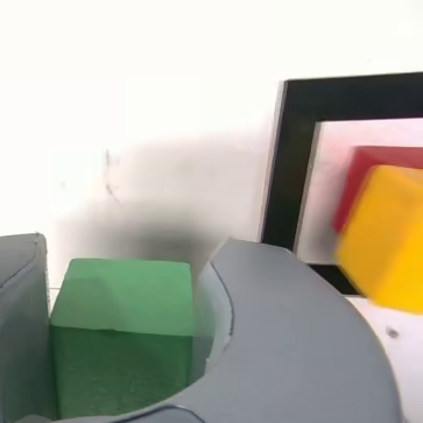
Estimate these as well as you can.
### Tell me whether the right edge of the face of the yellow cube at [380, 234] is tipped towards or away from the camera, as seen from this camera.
towards the camera

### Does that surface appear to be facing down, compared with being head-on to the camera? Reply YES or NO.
NO

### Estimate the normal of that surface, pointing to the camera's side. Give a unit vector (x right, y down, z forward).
x=-0.97, y=-0.18, z=-0.14

